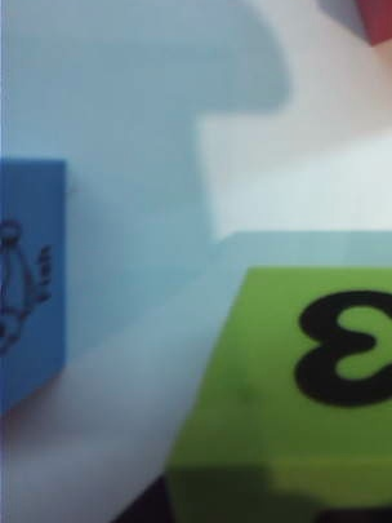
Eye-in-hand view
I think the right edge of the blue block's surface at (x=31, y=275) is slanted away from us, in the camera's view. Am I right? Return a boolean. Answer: True
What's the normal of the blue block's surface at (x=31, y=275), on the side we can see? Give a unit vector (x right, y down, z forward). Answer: [0.97, 0.04, -0.23]
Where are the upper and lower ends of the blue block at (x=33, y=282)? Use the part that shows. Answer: (x=32, y=159) and (x=35, y=408)
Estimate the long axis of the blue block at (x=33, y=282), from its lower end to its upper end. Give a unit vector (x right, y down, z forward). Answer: [0.00, -0.98, -0.18]
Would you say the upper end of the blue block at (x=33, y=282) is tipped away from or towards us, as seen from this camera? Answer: Towards.
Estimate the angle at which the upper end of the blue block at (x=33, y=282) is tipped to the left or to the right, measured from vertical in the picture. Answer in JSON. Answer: {"direction": "left", "degrees": 1}
